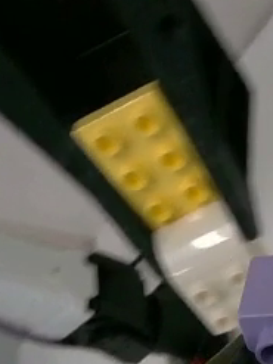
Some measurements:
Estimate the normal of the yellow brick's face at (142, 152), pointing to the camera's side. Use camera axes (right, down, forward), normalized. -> (-0.15, 0.26, -0.95)
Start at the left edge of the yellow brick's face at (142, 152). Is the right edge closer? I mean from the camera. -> yes
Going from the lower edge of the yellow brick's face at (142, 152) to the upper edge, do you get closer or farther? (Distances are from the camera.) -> closer
